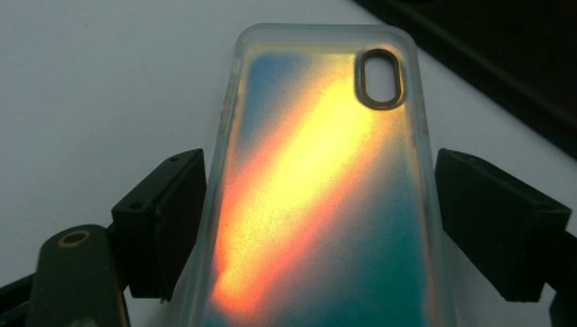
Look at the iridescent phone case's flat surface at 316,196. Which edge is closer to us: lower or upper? Lower
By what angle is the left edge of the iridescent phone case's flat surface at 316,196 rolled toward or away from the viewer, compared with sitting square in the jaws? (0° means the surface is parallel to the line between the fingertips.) Away by 4 deg
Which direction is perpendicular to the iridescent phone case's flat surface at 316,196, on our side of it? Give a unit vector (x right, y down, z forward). (-0.06, -0.37, -0.93)
